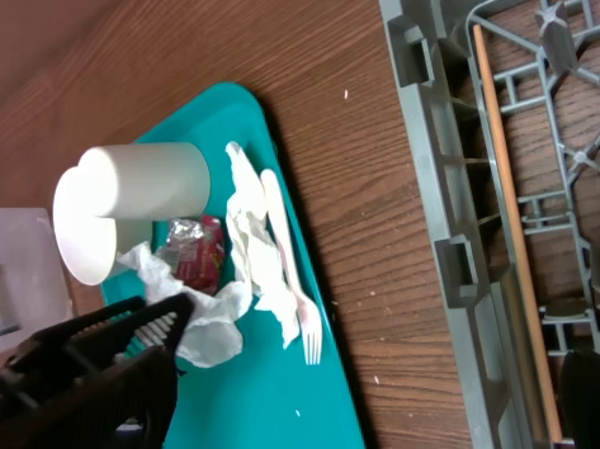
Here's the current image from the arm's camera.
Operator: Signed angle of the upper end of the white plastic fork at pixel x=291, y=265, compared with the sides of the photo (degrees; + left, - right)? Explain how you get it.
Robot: Ends: upper x=263, y=170; lower x=321, y=362
Result: 17
